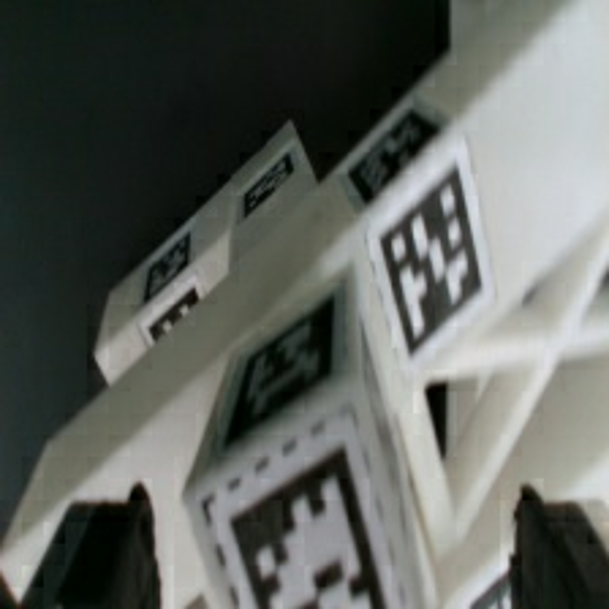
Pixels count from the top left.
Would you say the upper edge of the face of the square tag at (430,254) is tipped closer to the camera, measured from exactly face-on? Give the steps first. Normal (right, down, forward): [0.13, 0.36, -0.92]
Result: Yes.
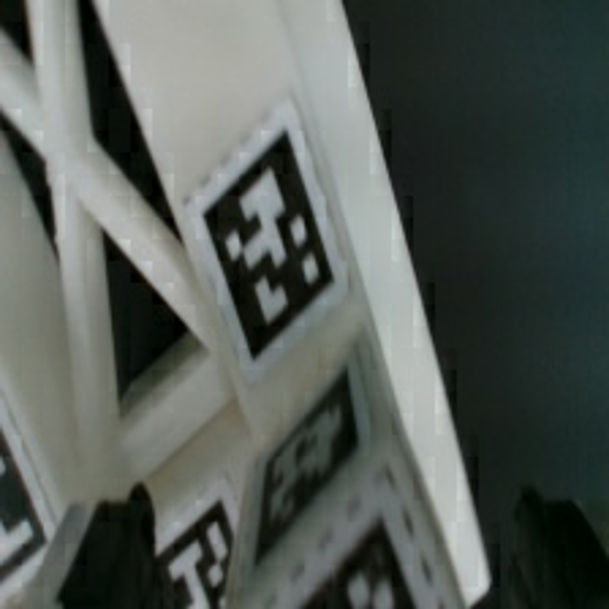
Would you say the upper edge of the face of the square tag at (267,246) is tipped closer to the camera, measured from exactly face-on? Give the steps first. Normal (right, down, forward): [0.03, 0.23, -0.97]
Result: Yes.
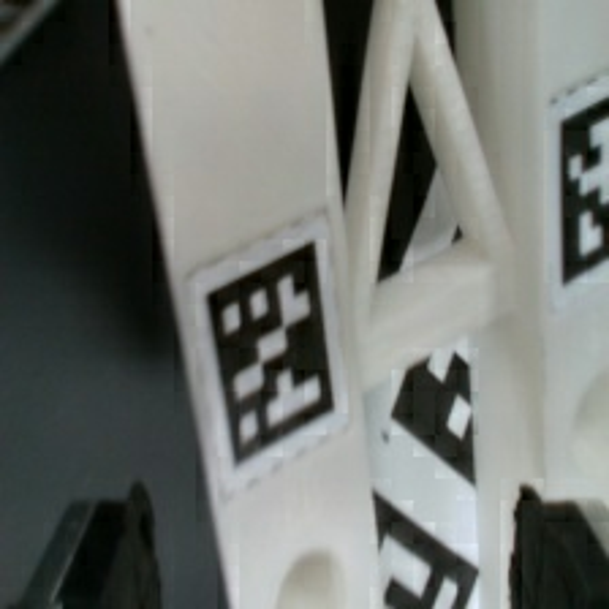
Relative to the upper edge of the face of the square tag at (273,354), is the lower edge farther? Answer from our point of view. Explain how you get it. Normal (right, down, forward): [0.23, 0.31, -0.92]
Result: Yes.
